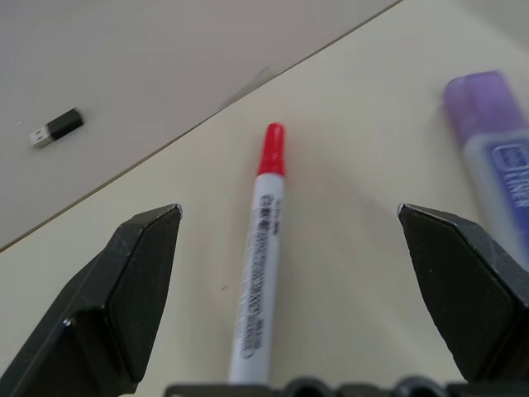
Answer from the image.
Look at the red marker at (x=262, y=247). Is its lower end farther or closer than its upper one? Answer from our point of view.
Closer
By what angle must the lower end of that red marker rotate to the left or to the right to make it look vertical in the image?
Turn it right by 6 degrees
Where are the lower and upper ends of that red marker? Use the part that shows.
(x=247, y=384) and (x=276, y=123)
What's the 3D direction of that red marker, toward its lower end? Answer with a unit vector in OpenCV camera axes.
[-0.10, 0.90, -0.43]
